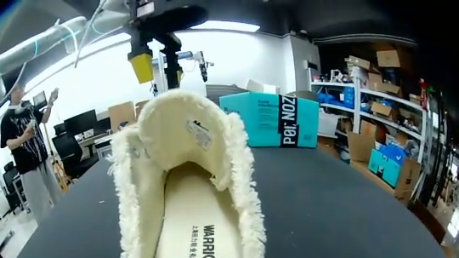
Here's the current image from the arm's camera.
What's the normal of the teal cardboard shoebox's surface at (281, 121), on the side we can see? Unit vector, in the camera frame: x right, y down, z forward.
[0.25, 0.16, -0.96]
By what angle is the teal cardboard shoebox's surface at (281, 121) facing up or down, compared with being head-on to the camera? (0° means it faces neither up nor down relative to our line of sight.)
Down by 9 degrees
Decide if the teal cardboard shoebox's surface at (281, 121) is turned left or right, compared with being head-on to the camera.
Right
